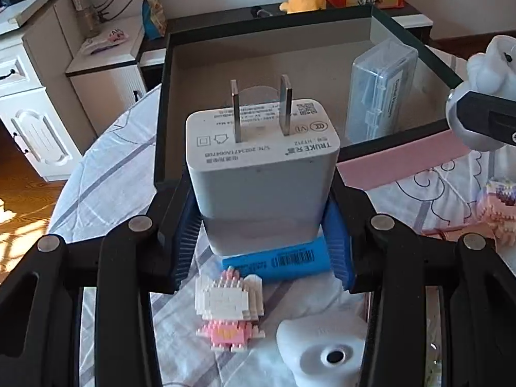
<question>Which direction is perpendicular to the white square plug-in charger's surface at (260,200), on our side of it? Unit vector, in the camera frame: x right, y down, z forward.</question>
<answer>(0.09, 0.82, -0.57)</answer>
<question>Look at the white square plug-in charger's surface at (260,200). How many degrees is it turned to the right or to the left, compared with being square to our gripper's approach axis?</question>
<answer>right by 5°</answer>
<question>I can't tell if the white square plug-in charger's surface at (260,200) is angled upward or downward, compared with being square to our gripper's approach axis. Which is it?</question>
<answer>down</answer>
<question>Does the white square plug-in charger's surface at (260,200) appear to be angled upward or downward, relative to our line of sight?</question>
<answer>down</answer>
